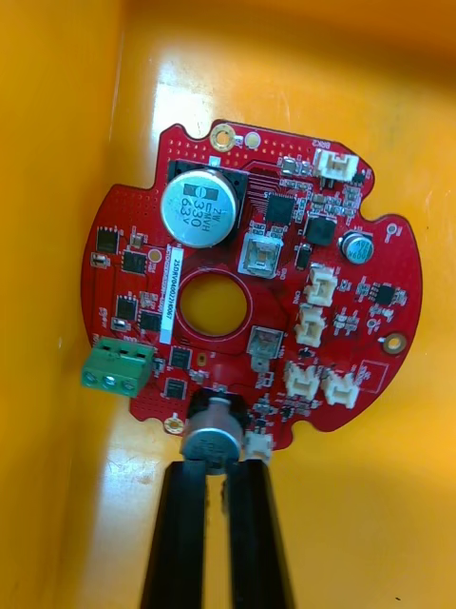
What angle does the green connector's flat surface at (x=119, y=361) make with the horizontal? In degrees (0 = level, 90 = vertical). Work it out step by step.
Normal (right, down, forward): [0.19, -0.78, -0.60]
Up: [0.06, 0.21, -0.98]
Result: 65°
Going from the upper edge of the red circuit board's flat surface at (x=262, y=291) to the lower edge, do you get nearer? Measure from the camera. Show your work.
Normal (right, down, forward): [0.04, 0.24, -0.97]
Result: no
